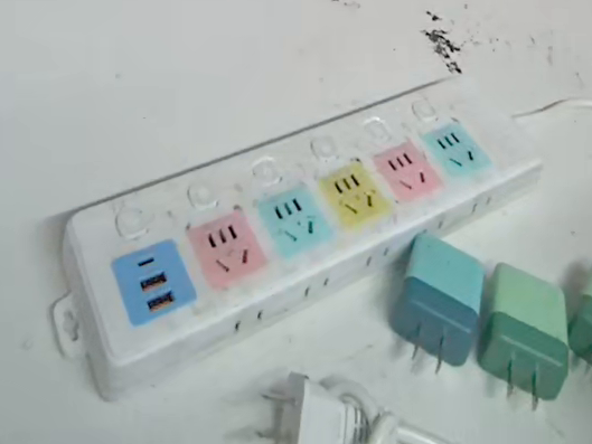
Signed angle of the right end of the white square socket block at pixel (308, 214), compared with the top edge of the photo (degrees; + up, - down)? 24
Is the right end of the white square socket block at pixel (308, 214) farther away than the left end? yes
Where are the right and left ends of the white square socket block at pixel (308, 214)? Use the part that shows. (522, 119) and (72, 319)
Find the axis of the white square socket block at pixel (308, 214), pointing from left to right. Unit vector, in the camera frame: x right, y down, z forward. (0.83, -0.30, 0.46)
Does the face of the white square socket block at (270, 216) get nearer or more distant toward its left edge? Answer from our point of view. nearer
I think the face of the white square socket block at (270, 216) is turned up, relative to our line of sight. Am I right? yes
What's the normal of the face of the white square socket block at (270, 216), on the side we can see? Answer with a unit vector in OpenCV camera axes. (0.21, -0.61, -0.77)
